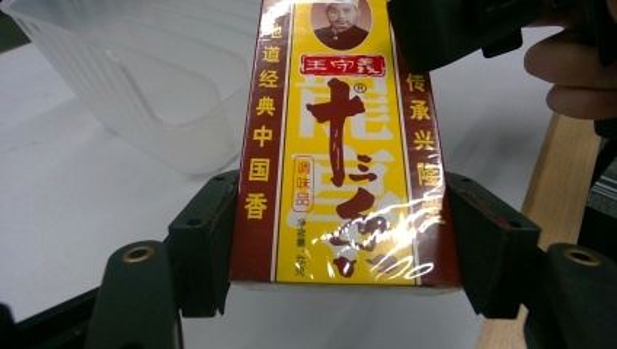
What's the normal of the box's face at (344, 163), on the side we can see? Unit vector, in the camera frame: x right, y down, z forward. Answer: x=0.02, y=-0.37, z=-0.93
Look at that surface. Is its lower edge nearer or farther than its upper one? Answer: Nearer
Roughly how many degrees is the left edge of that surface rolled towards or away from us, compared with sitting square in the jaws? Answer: 1 deg towards
